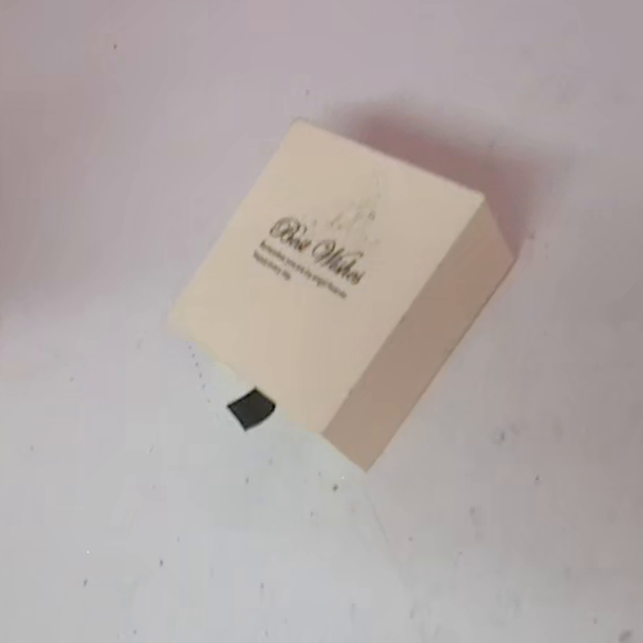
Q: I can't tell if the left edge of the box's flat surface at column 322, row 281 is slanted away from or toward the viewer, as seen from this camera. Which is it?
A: away
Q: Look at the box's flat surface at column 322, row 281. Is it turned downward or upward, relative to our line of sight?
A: up
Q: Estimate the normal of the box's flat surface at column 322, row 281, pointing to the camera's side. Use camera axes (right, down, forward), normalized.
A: [-0.43, -0.42, -0.80]
